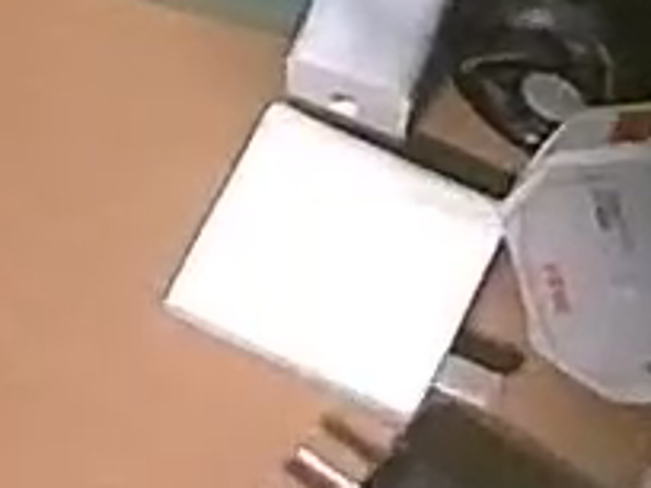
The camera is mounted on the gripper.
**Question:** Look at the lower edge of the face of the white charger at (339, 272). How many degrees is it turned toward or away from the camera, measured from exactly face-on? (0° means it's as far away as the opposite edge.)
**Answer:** 7 degrees toward the camera.

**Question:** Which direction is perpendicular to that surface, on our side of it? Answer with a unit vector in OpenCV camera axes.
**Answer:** (0.03, -0.13, -0.99)

